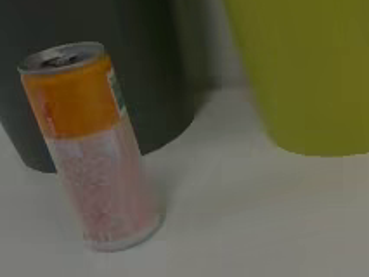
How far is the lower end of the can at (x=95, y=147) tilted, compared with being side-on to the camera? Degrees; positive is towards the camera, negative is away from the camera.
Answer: -23
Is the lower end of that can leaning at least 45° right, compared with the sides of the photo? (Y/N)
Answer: N
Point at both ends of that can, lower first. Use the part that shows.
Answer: (x=134, y=244) and (x=55, y=46)
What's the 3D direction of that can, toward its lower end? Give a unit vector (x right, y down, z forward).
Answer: [0.27, 0.88, 0.40]
